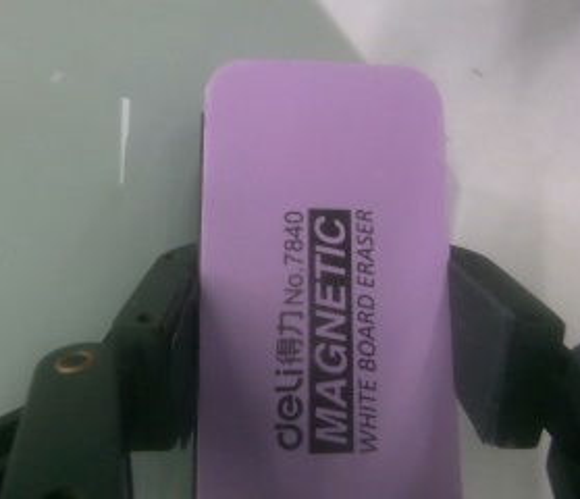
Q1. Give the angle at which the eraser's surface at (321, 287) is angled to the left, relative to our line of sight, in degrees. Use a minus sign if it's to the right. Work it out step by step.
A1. Normal (right, down, forward): x=0.11, y=-0.16, z=-0.98
Result: -10

